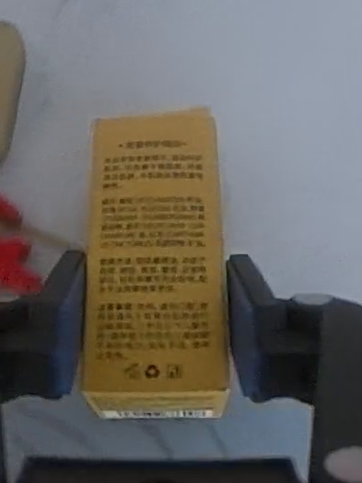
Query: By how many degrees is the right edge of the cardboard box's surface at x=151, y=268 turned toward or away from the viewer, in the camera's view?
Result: 6° toward the viewer
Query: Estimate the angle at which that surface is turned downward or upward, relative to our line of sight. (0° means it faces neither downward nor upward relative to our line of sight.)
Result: 23° upward
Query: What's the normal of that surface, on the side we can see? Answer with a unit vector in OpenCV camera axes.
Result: [-0.06, -0.42, -0.91]
